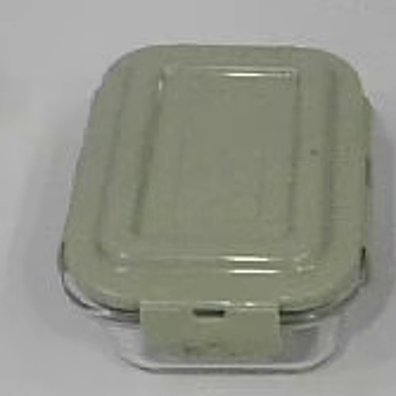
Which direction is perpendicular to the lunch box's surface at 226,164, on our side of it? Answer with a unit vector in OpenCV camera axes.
[-0.15, -0.71, -0.68]

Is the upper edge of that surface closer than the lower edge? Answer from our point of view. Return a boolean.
False

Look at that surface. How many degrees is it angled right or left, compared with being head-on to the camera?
11 deg left

